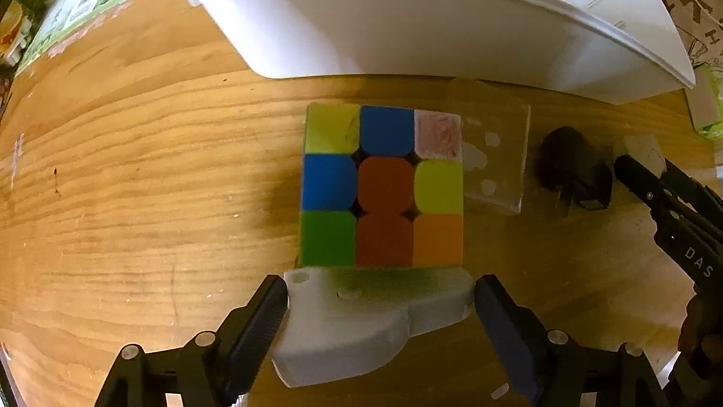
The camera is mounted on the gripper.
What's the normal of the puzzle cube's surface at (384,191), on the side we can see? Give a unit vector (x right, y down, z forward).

[0.07, -0.04, -1.00]

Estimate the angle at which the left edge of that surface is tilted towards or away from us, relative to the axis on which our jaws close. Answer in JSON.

{"direction": "towards", "degrees": 6}

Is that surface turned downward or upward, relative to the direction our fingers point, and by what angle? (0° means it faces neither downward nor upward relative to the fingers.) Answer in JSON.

{"direction": "up", "degrees": 18}

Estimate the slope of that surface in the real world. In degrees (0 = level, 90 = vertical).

2°.

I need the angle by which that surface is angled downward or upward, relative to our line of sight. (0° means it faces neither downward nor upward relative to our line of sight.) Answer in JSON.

{"direction": "up", "degrees": 5}

